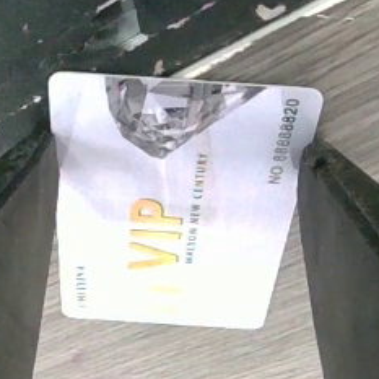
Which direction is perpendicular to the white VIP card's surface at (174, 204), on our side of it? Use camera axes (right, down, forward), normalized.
(-0.02, 0.74, -0.67)
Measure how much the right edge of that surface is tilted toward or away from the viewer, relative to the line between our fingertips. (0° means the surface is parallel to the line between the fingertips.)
Toward by 1 deg.
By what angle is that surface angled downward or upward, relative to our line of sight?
Down by 49 deg.
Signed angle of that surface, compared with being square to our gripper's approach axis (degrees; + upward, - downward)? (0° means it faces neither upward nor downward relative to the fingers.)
12
